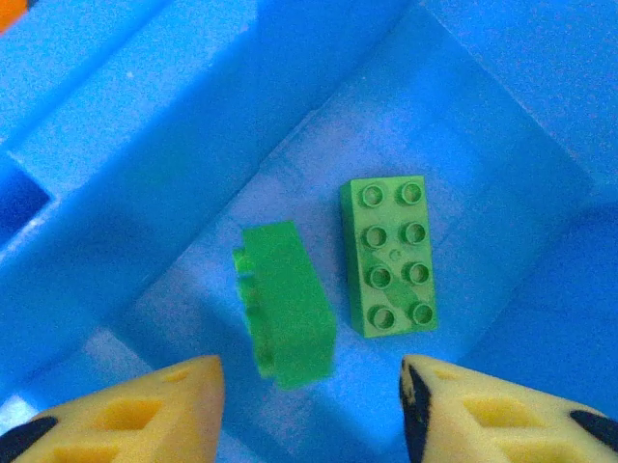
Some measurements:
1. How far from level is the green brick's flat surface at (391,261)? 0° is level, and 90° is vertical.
2 degrees
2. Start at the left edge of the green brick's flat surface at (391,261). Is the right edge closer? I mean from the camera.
no
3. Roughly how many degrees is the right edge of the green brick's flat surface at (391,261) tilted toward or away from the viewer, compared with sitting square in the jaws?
10 degrees away
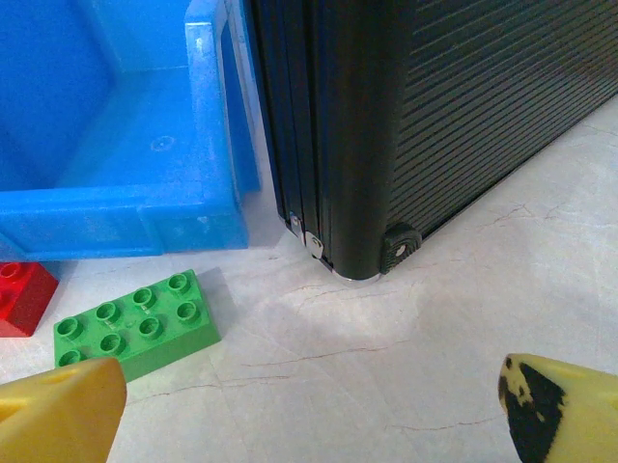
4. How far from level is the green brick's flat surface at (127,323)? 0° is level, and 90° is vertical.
2 degrees
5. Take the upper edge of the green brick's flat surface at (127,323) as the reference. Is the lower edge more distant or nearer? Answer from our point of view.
nearer
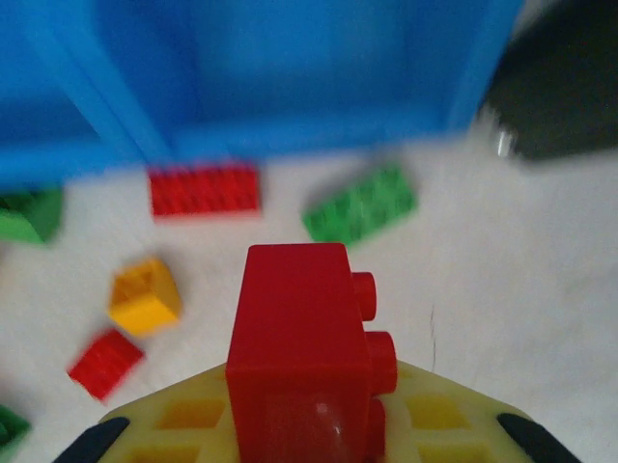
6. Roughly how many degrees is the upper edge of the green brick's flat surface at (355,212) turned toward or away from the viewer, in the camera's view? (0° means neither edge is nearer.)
0 degrees
